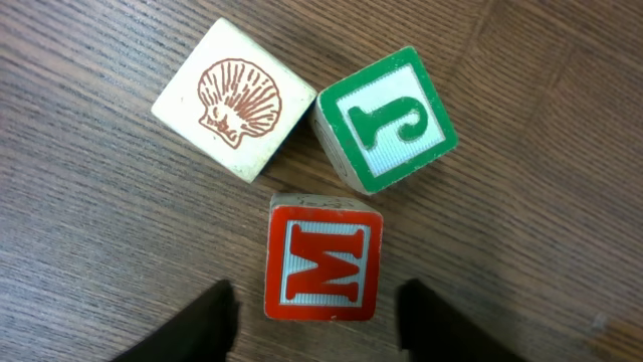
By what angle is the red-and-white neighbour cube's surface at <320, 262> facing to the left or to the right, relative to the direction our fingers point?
Right by 7°.
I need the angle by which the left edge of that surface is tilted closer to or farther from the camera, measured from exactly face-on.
Closer by 7°.
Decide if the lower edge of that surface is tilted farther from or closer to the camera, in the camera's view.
Farther.
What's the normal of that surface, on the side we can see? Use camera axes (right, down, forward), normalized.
x=0.11, y=0.09, z=-0.99
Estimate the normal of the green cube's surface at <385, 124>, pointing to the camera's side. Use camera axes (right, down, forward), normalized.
x=0.12, y=0.08, z=-0.99
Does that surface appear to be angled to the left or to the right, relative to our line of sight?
Right.
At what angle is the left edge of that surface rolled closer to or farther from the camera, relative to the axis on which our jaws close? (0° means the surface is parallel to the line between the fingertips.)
Closer by 7°.
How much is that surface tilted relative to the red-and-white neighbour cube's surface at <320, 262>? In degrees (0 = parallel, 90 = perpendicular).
1°.
